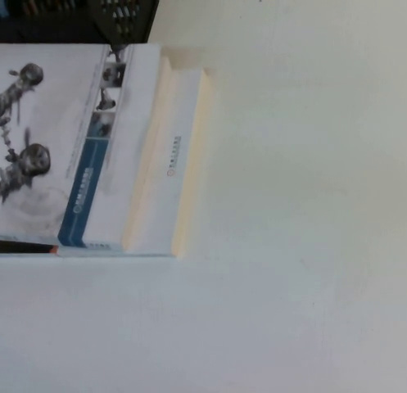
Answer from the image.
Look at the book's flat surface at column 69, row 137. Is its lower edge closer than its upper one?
yep
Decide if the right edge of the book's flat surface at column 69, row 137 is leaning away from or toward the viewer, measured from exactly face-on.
toward
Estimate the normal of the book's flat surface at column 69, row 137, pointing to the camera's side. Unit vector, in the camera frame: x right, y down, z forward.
(-0.20, -0.37, -0.91)
